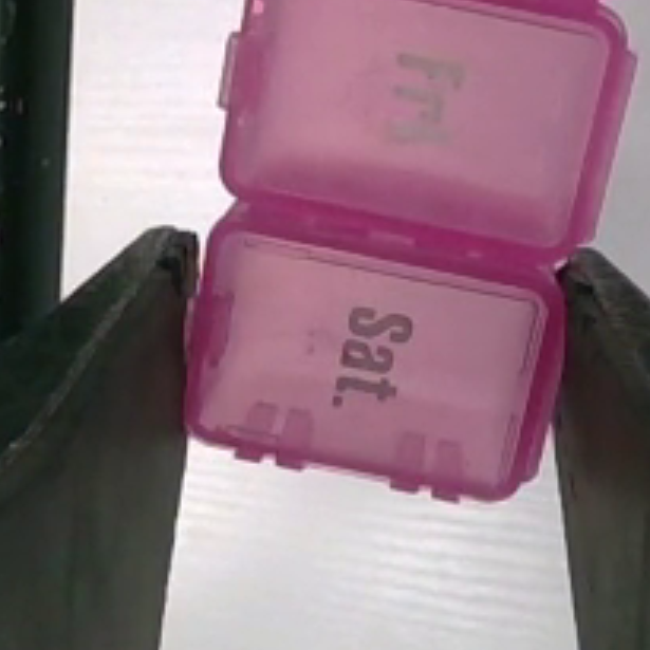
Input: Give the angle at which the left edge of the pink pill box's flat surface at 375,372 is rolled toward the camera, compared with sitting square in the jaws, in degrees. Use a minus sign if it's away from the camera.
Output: -5
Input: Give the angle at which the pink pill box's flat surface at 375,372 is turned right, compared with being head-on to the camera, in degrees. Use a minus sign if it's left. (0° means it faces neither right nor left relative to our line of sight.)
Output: -6
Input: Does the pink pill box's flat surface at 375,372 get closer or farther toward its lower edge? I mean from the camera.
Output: farther
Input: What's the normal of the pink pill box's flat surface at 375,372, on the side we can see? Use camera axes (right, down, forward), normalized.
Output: (-0.13, 0.40, -0.91)
